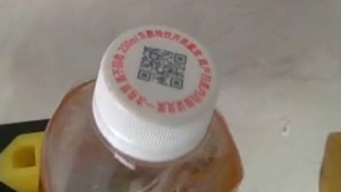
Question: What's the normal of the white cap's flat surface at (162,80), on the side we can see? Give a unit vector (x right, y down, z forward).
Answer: x=0.14, y=-0.52, z=-0.84

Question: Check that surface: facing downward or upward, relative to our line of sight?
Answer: Up

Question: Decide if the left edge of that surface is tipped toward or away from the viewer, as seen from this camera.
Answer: Toward

